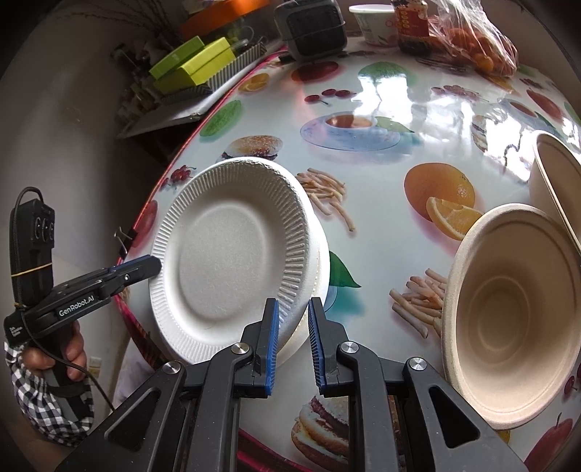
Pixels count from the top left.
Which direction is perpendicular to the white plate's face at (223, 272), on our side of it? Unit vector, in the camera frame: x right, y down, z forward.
(-0.39, -0.27, -0.88)

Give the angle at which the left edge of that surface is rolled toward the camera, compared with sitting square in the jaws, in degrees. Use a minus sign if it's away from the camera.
-23

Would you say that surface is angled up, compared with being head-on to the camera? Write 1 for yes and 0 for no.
1

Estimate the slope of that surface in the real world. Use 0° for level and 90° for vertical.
8 deg

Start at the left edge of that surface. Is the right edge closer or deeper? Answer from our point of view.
closer

